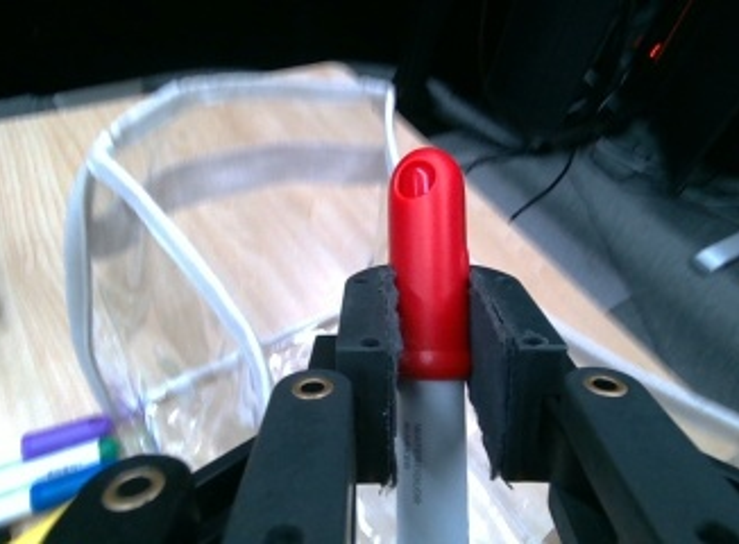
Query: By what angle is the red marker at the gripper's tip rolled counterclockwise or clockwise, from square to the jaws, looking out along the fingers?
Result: 4 degrees CCW.
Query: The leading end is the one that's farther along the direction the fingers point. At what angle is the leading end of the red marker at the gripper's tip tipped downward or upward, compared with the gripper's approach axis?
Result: 56 degrees up.
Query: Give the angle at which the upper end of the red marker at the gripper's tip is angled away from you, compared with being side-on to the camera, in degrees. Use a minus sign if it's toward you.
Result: 17
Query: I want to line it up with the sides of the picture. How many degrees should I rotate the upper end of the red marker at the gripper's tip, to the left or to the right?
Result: Turn it 5 degrees right.
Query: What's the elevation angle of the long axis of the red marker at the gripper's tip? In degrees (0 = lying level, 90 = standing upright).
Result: 24 degrees.
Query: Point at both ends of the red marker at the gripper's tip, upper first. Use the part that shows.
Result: <422, 148> and <441, 381>
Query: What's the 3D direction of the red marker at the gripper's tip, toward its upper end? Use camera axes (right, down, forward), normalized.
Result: [-0.04, -0.96, 0.28]
